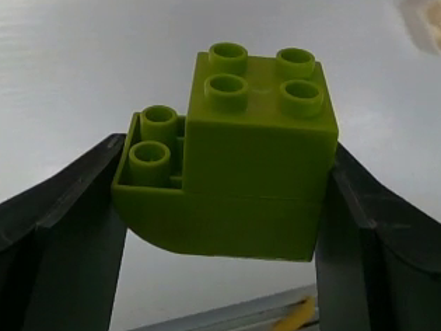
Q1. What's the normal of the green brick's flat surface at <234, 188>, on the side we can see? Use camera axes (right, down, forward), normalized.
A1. [-0.02, 0.61, -0.79]

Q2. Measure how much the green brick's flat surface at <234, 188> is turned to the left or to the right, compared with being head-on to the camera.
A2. 0 degrees

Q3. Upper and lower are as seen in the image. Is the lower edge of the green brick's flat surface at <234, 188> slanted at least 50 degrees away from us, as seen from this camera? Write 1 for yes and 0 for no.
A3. 0

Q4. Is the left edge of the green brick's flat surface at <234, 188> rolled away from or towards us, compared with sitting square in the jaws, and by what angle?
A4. towards by 1 degree

